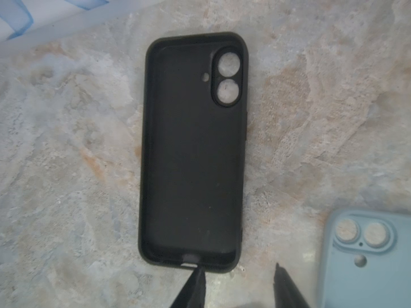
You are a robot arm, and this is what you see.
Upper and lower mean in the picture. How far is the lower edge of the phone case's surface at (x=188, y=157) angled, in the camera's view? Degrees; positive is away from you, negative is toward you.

-5

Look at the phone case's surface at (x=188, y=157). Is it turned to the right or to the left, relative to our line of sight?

left

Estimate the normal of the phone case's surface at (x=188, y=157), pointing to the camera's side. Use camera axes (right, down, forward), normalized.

(-0.31, -0.09, -0.95)

